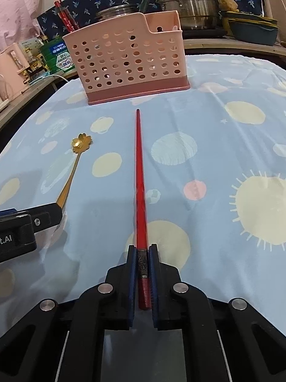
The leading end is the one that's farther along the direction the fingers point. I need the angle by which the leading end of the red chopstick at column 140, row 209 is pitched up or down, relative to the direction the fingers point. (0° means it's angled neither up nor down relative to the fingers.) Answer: 38° up.
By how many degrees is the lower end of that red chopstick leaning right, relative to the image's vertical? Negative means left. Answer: 2
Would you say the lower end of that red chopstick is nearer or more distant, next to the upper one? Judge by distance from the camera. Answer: Nearer.
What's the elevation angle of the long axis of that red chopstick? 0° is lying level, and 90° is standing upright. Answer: 3°.
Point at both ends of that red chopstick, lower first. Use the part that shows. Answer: column 144, row 309 and column 137, row 109
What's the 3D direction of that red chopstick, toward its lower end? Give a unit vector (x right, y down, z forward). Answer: [0.03, 0.75, -0.66]
